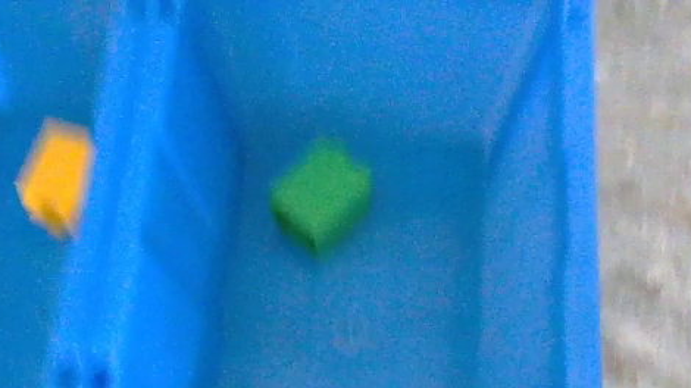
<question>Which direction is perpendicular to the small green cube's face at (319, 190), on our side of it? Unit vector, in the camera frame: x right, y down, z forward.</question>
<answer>x=0.00, y=-0.46, z=-0.89</answer>
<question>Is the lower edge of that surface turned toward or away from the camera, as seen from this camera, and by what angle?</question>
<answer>Toward by 28°</answer>
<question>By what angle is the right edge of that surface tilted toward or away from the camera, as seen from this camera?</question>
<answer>Toward by 2°</answer>
